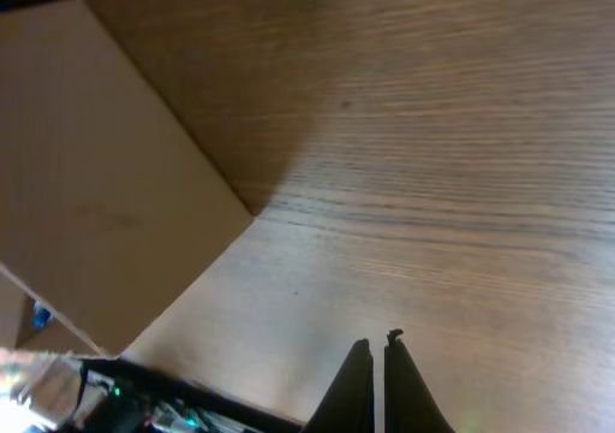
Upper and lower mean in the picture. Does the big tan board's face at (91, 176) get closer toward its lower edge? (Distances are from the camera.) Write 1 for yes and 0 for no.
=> 1
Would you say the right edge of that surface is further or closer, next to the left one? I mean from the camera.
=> further
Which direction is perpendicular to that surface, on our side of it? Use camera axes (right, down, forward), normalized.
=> x=0.70, y=-0.21, z=-0.69
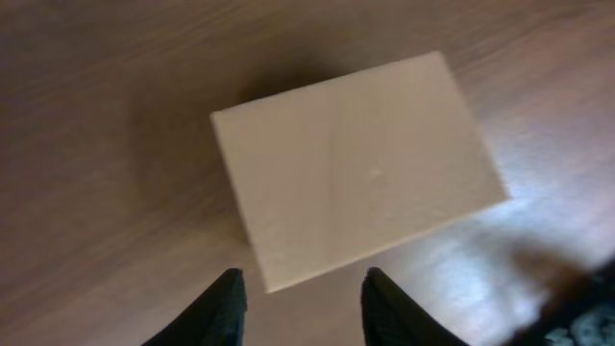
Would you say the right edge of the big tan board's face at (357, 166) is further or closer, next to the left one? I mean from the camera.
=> further
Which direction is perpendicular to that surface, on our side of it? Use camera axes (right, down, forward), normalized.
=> x=0.10, y=-0.24, z=-0.97
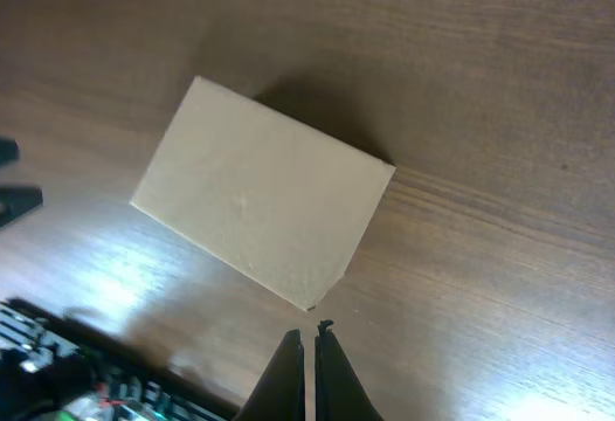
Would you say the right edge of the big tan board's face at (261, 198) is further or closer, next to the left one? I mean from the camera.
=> closer
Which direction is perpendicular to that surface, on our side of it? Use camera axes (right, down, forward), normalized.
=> x=-0.22, y=-0.14, z=-0.97
